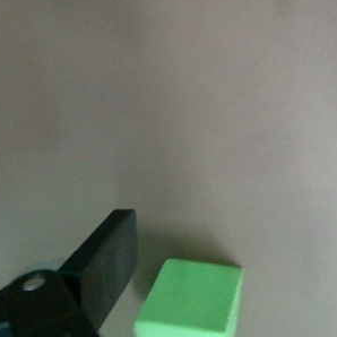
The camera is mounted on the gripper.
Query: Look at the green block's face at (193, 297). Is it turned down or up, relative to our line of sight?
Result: Up
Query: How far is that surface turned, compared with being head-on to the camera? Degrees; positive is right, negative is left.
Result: 1
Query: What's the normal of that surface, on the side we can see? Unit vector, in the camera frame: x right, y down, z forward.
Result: x=0.00, y=-0.86, z=-0.50
